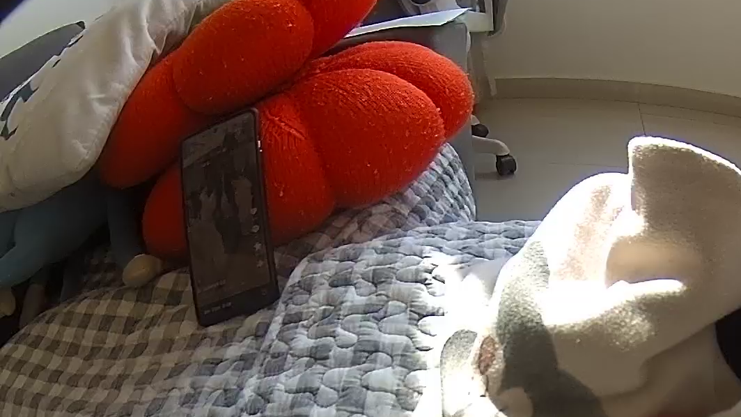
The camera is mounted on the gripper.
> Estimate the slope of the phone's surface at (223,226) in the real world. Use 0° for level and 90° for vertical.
55 deg
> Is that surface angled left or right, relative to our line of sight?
left
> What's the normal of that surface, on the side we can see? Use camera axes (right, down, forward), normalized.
(-0.26, -0.17, -0.95)
